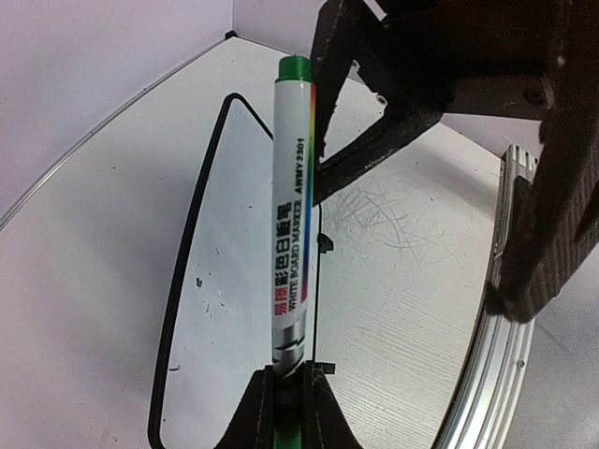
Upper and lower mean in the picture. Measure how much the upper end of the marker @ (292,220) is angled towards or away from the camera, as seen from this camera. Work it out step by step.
Ends: upper (297,56); lower (287,384)
Axis, lower to upper (right, down, forward): [0.03, -1.00, -0.05]
Result: 3 degrees towards.
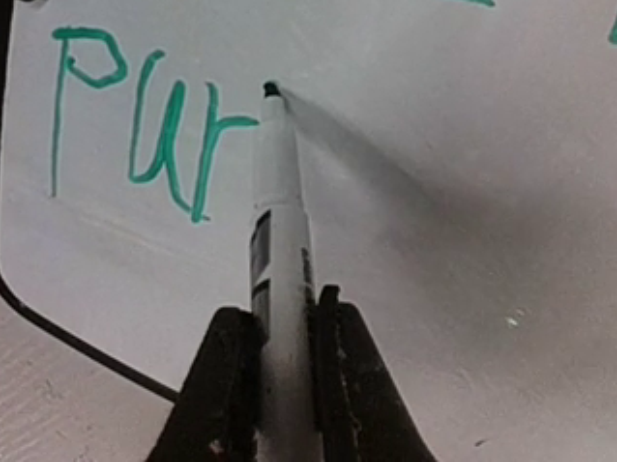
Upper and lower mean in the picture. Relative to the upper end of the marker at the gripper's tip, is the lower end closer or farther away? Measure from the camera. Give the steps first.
Ends: lower (288,461); upper (273,81)
Axis, upper to lower (right, down, forward): [0.06, 0.75, -0.66]
Result: Closer.
